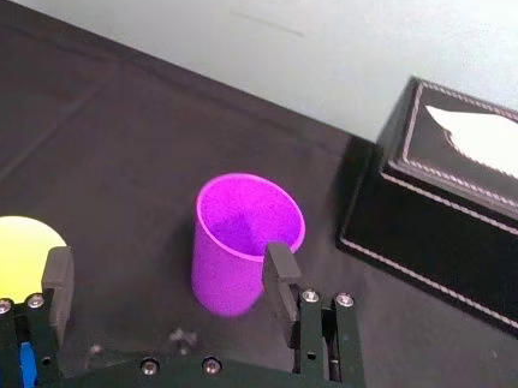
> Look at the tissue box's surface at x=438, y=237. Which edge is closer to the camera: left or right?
the right edge
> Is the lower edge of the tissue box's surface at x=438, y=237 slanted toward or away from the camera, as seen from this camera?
away from the camera
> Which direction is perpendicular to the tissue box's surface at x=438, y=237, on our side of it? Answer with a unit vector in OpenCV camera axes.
x=-0.35, y=0.63, z=-0.69
